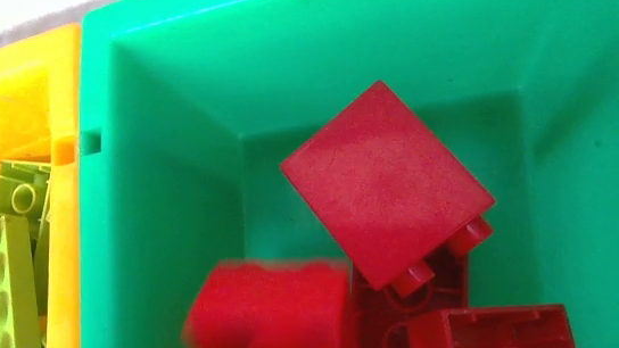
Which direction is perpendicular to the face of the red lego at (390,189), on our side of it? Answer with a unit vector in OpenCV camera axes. (-0.25, -0.24, -0.94)
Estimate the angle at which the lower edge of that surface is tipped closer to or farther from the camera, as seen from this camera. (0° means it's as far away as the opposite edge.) Closer by 12 deg
